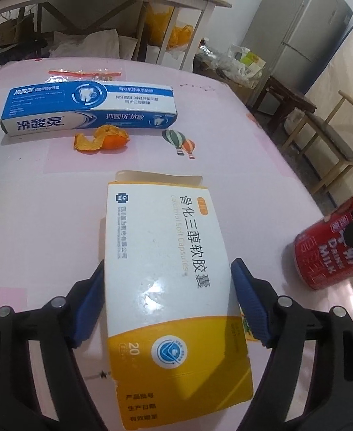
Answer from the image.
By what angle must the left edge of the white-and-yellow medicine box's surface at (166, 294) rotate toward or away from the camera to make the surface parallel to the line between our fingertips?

turn it away from the camera by 13°

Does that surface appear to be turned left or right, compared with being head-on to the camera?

right

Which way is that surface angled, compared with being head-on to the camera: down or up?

up

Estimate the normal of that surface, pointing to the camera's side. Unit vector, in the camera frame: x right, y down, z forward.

[0.26, -0.55, -0.80]

